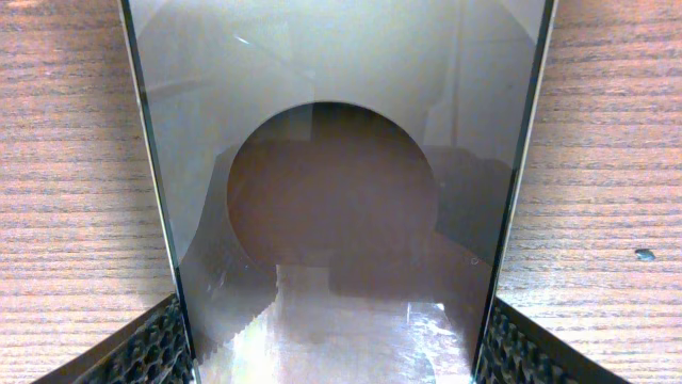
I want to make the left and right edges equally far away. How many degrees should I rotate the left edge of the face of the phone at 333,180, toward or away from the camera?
turn it toward the camera by 3°
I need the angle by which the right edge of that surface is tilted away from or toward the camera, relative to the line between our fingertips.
toward the camera by 1°
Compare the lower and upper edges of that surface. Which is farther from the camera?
the lower edge
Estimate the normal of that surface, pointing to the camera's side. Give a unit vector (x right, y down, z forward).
[-0.02, 0.33, -0.94]
